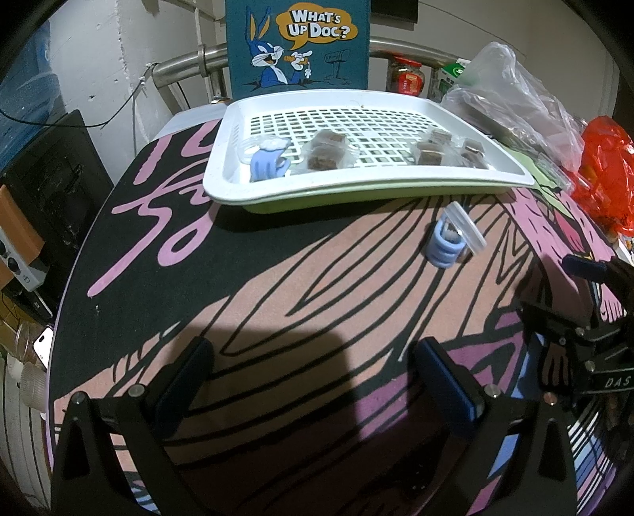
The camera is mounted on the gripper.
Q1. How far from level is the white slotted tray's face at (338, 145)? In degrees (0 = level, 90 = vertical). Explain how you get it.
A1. Normal (right, down, forward): (-0.02, -0.71, -0.70)
Up: (0.01, -0.62, -0.78)
Result: 7 degrees

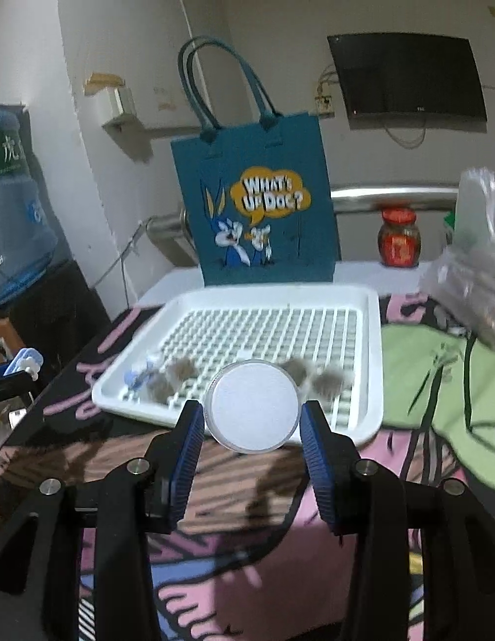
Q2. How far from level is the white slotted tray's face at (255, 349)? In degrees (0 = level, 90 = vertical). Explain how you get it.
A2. Normal (right, down, forward): (-0.20, -0.83, -0.51)
Up: (-0.21, -0.83, -0.52)
Result: 1 degree

